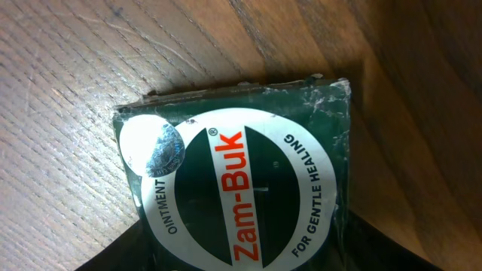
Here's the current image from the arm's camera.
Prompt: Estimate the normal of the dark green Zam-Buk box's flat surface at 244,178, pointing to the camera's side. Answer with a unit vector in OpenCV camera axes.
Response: x=-0.02, y=0.26, z=-0.97

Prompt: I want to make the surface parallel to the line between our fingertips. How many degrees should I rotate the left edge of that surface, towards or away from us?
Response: Turn it towards us by 1°

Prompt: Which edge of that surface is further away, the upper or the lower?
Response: Lower

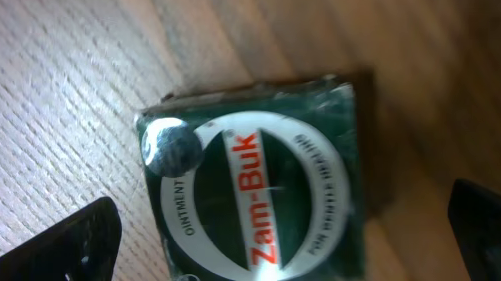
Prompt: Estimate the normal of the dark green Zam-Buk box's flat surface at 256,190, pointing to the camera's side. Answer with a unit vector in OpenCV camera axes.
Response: x=-0.05, y=0.28, z=-0.96

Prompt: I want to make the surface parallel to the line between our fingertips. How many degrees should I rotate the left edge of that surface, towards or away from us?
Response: Turn it away from us by 1°

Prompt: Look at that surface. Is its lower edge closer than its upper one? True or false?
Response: False

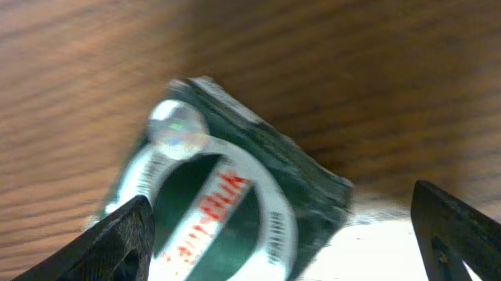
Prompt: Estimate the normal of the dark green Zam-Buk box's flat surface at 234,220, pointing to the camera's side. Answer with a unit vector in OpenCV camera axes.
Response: x=-0.32, y=0.21, z=-0.92

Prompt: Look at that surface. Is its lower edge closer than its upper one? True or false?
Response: False

